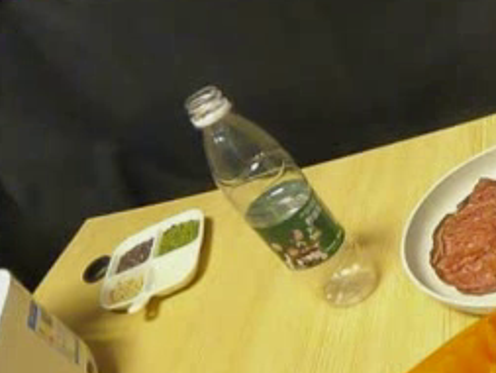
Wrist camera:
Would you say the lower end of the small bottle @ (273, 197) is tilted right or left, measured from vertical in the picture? Right.
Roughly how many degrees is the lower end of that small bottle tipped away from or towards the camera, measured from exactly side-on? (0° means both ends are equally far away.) 21° away from the camera.
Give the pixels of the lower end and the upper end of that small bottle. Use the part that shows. (358, 298) and (197, 90)
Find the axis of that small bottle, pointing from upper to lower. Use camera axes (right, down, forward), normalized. (0.54, 0.79, 0.30)
